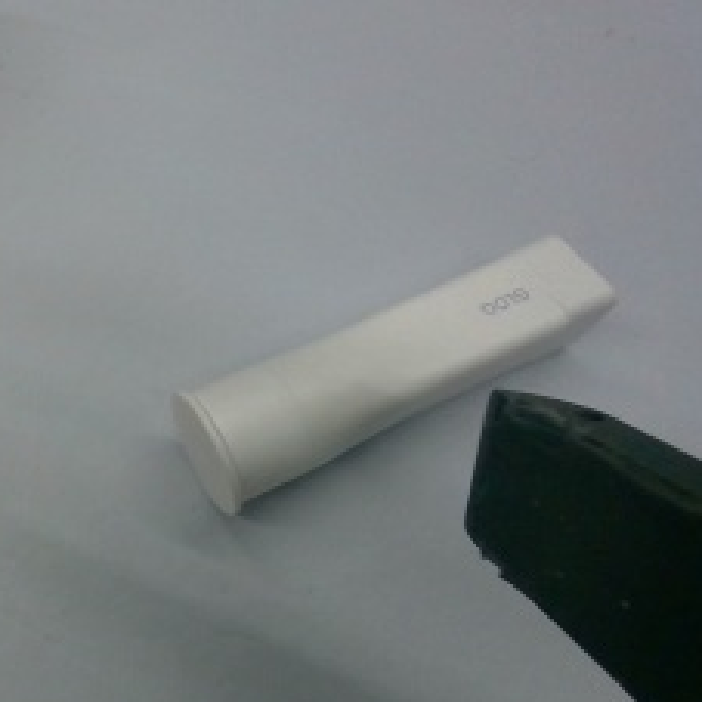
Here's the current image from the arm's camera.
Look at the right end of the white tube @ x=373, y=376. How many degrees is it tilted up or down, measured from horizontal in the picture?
up by 26°
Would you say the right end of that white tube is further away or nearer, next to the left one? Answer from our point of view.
further away
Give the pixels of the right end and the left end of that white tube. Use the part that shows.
x=599, y=267 and x=191, y=464
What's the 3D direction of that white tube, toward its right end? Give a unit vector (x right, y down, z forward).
(0.80, -0.41, 0.44)
